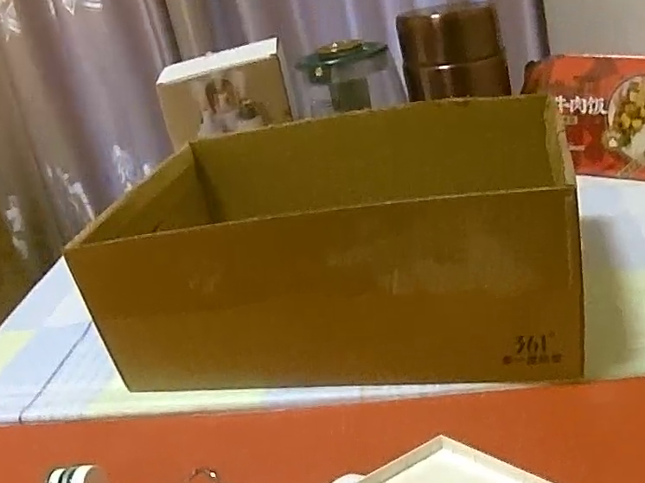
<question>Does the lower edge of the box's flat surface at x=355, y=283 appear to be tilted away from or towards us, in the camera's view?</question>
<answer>Away from us.</answer>
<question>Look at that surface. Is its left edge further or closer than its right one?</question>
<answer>Further.</answer>
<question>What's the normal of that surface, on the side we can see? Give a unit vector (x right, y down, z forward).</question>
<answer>x=-0.24, y=0.47, z=-0.85</answer>
